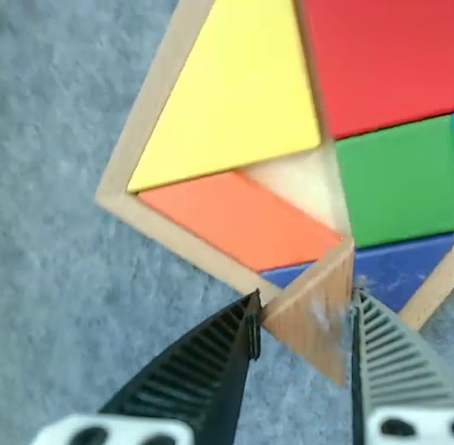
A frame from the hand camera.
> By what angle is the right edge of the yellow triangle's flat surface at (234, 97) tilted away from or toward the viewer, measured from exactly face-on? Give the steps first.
Normal (right, down, forward): [-0.29, 0.33, -0.90]
Result: 16 degrees toward
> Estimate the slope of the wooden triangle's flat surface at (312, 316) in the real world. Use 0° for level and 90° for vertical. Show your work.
Normal (right, down, forward): [-0.12, 0.41, -0.90]
Up: [-0.28, 0.33, -0.90]
Result: 10 degrees
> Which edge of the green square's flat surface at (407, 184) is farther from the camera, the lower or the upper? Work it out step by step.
Normal (right, down, forward): [-0.30, 0.34, -0.89]
Result: lower
